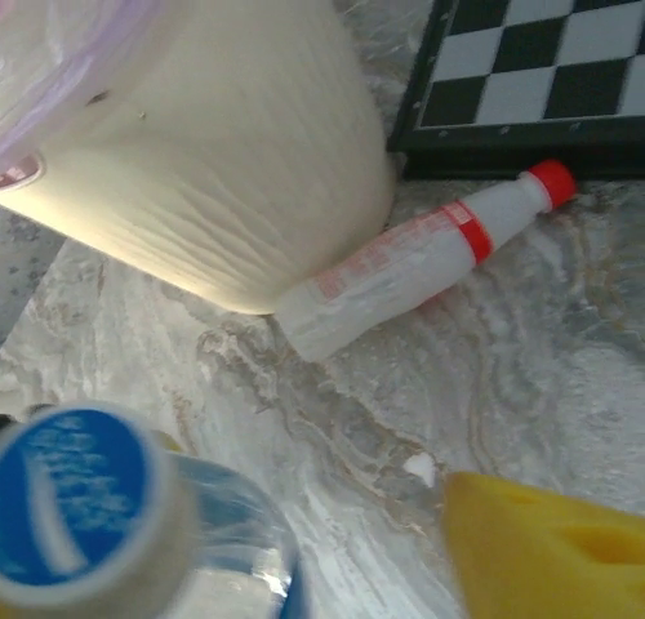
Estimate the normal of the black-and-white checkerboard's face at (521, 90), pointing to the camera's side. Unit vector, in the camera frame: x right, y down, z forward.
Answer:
(-0.42, -0.33, -0.84)
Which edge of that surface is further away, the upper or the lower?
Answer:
upper
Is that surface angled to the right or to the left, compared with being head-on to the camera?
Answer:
left
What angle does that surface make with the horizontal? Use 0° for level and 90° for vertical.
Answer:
0 deg
